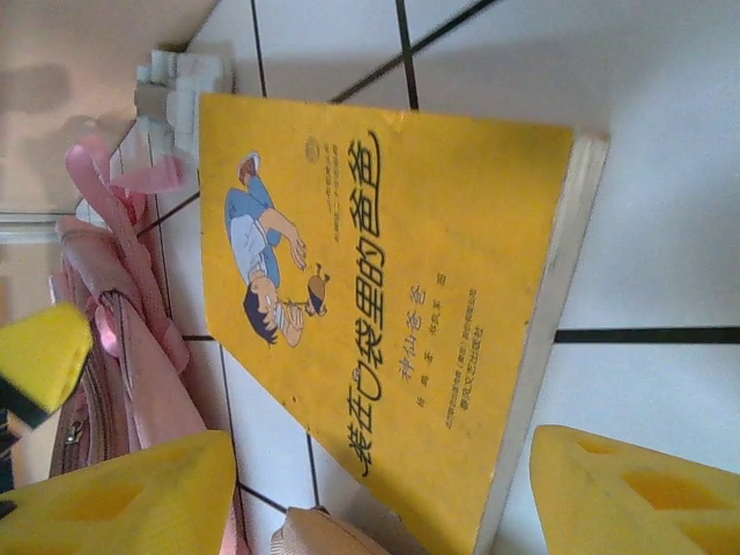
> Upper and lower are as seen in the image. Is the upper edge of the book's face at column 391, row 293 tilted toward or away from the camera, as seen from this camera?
Toward the camera.
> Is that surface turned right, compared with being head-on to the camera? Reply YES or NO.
NO
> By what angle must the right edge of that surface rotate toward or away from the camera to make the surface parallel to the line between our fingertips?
Turn it away from the camera by 48 degrees.
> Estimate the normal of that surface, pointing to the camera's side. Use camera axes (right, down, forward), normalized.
[-0.75, 0.12, -0.65]
